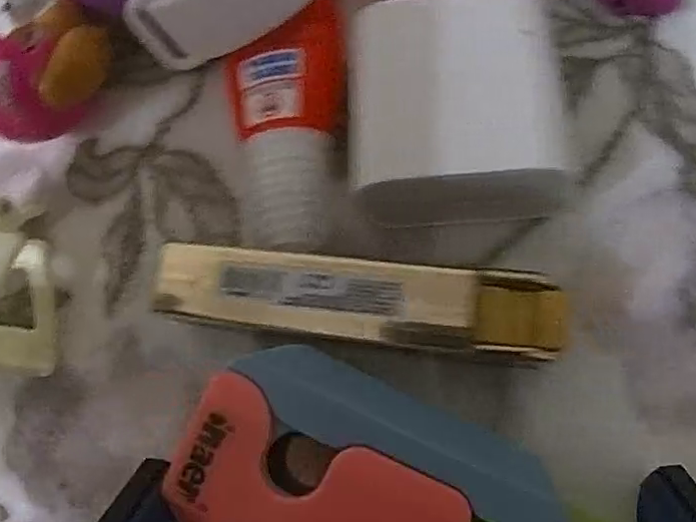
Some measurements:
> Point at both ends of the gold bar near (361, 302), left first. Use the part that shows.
(155, 276) and (567, 327)
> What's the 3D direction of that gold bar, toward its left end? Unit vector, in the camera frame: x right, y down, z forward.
(-0.96, -0.11, 0.24)
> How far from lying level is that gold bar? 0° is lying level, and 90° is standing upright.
1 degree.
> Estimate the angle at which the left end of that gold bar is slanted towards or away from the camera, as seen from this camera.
Away by 14 degrees.
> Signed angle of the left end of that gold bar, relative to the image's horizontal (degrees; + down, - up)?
-7
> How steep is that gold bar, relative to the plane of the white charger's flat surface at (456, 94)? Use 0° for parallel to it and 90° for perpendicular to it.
3 degrees.
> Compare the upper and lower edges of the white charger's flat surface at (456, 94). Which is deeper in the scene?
Upper.
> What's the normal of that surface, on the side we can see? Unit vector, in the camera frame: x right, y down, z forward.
(-0.27, -0.23, -0.94)
